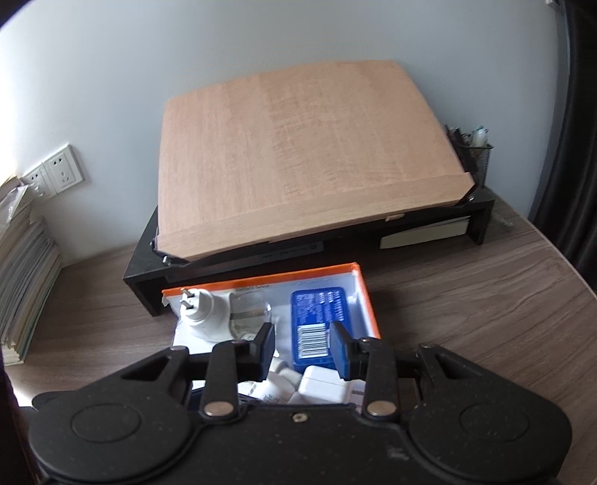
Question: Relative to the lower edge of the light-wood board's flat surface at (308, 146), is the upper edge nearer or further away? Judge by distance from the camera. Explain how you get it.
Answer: Normal (right, down, forward): [-0.05, -0.29, -0.96]
Result: Further away

